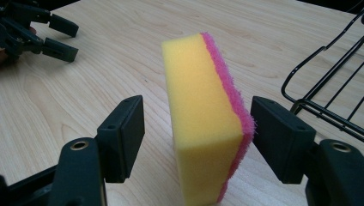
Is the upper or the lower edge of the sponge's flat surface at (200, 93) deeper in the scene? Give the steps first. Normal (right, down, forward): (-0.12, -0.62, -0.77)
Result: Upper.
